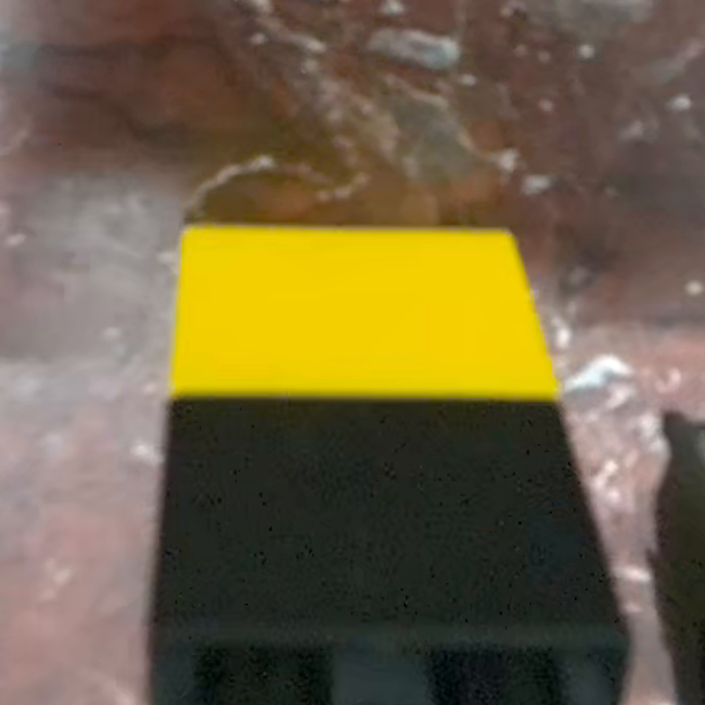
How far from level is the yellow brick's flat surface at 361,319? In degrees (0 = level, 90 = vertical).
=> 86°
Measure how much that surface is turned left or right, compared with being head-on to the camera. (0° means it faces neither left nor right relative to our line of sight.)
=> right by 5°
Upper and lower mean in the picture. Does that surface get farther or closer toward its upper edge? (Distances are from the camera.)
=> farther
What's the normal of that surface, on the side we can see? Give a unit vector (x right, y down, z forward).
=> x=0.06, y=-0.68, z=-0.73
